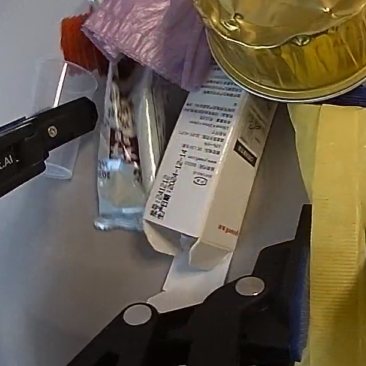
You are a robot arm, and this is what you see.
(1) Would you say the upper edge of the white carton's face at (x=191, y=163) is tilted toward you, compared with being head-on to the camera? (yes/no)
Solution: no
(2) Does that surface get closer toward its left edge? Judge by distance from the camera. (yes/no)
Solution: no
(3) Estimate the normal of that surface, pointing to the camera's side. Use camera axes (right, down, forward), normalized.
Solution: (-0.50, -0.29, -0.81)
